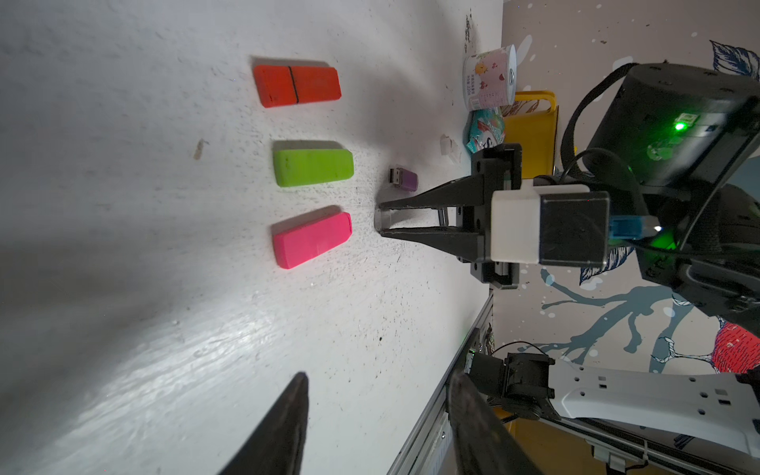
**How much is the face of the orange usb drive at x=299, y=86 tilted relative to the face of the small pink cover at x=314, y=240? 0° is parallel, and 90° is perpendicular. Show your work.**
Normal (right, down, forward): (0.85, 0.10, -0.52)
Other normal: (0.84, 0.06, -0.54)
Result: 2°

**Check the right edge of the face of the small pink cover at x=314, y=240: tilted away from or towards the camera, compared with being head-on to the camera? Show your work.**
Normal (right, down, forward): (0.84, 0.06, -0.54)
Result: Away from the camera

